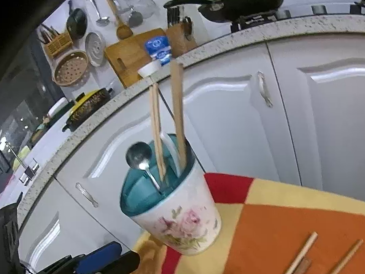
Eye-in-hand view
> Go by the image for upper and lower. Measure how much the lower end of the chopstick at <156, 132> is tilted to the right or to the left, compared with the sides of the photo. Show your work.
Ends: lower <163, 181>; upper <153, 83>
Result: to the right by 6 degrees
